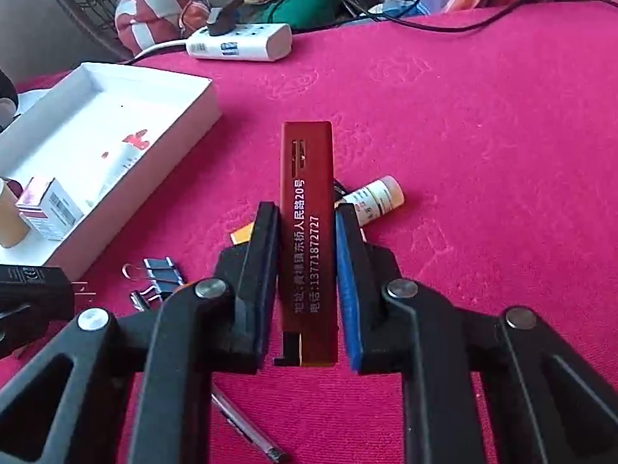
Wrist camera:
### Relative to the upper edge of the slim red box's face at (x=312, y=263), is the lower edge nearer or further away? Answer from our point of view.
nearer

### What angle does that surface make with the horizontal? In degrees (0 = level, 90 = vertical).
25°

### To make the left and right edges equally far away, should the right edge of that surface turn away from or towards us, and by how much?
turn it away from us by 2°

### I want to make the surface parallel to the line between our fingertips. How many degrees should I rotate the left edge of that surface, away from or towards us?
turn it towards us by 3°

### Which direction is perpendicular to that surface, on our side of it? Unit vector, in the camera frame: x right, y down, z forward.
[-0.05, -0.23, -0.97]

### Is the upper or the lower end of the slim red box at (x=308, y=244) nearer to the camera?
the lower end

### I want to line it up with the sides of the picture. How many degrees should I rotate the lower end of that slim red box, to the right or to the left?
turn it to the left by 1°

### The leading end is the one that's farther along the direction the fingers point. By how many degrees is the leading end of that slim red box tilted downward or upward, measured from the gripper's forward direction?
upward by 43°

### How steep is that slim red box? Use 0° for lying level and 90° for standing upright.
21°

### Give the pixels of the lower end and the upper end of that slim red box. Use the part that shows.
(x=309, y=367) and (x=307, y=121)

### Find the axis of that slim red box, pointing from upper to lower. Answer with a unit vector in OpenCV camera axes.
[0.01, 0.97, -0.24]

